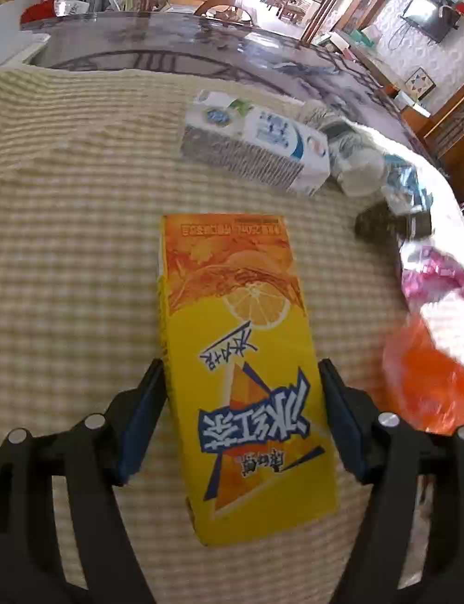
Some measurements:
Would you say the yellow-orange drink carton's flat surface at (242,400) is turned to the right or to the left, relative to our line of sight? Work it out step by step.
Normal (right, down, forward): (0.19, -0.34, -0.92)
Result: To the right

